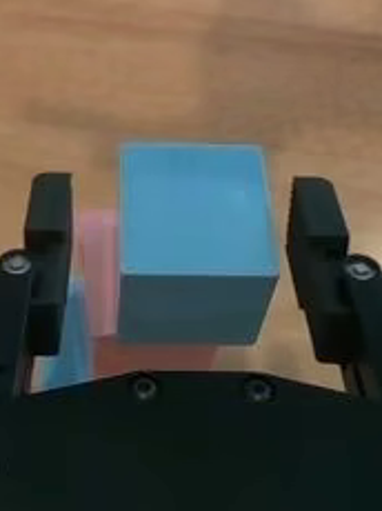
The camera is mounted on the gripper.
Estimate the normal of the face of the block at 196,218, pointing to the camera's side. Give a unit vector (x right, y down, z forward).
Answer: (0.03, -0.52, -0.85)
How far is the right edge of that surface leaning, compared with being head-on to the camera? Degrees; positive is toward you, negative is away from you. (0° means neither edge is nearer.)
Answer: -3
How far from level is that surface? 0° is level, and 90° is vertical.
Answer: 3 degrees
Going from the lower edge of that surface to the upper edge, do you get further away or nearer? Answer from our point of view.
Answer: further away
